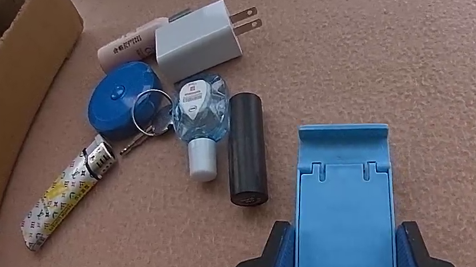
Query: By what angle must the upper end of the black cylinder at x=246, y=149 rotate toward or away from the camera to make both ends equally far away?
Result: Turn it 30° toward the camera.
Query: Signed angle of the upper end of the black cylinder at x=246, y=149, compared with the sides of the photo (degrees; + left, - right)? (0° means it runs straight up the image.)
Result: 1
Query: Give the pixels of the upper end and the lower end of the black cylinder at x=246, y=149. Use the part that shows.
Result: x=245, y=92 and x=248, y=207
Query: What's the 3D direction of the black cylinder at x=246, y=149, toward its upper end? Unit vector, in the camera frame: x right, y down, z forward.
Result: x=0.00, y=-0.85, z=0.53
